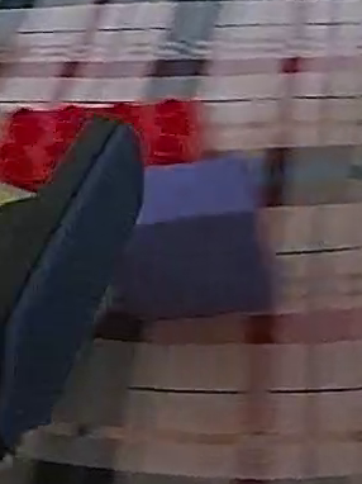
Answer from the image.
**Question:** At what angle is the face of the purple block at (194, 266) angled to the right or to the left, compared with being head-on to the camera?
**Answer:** 1 deg right

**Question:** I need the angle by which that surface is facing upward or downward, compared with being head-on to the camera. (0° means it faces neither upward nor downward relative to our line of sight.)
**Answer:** 48 deg down

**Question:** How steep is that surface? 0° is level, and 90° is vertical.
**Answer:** 86 deg

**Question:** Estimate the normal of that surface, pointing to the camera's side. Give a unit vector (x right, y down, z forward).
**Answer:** (-0.01, 0.72, -0.69)

